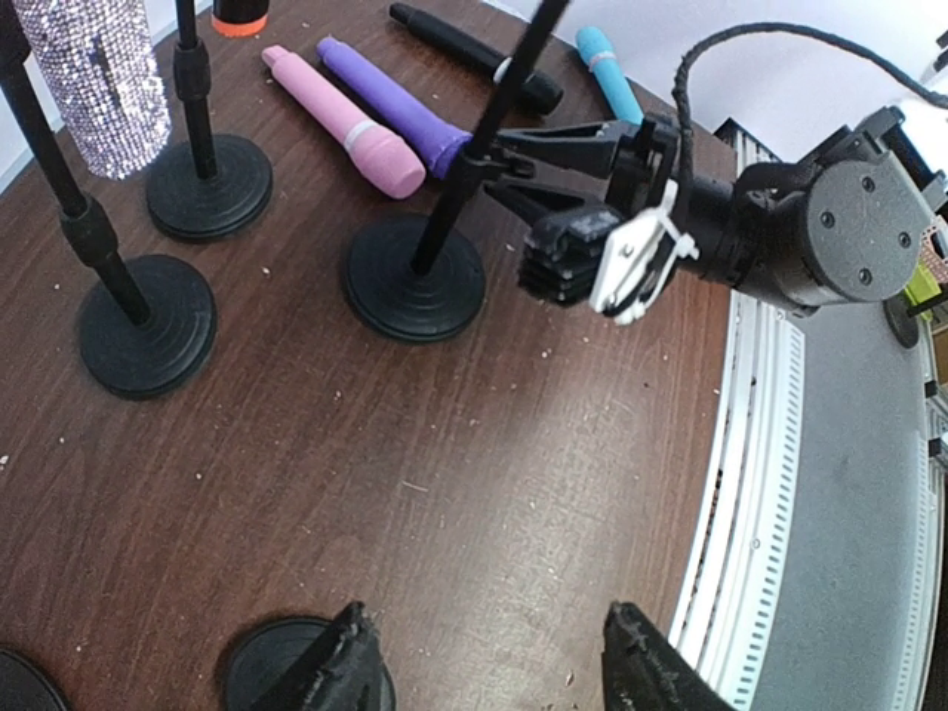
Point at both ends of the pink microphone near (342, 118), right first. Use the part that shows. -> (415, 190) and (267, 47)
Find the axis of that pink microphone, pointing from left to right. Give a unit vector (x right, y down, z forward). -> [0.66, 0.74, -0.15]
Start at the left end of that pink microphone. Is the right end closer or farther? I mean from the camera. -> Closer
